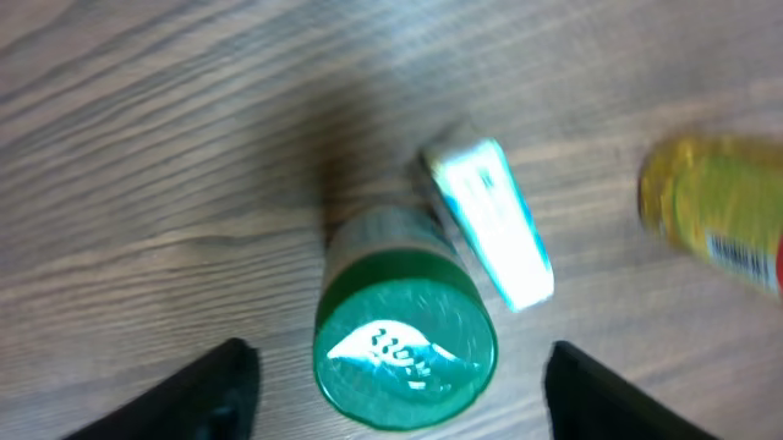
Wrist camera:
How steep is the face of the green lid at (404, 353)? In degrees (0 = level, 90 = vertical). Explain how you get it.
Normal (right, down, forward): (0.05, 0.25, -0.97)
Up: (0.07, 0.34, -0.94)
Result: 6 deg
